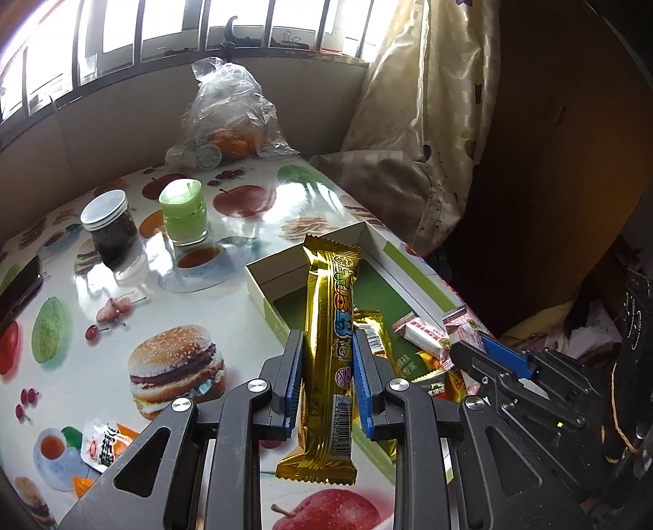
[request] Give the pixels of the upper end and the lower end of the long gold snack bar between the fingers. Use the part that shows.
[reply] column 332, row 236 and column 322, row 484
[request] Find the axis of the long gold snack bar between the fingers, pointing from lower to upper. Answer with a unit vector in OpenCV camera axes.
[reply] [0.04, -0.82, 0.57]
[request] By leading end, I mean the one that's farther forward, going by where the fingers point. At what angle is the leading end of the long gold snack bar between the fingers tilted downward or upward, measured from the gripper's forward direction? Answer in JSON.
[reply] {"direction": "up", "degrees": 42}
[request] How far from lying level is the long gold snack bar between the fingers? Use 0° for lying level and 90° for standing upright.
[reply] 8 degrees
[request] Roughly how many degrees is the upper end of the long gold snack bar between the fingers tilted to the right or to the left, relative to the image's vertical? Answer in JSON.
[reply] {"direction": "right", "degrees": 2}
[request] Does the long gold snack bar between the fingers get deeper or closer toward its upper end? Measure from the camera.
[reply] Deeper
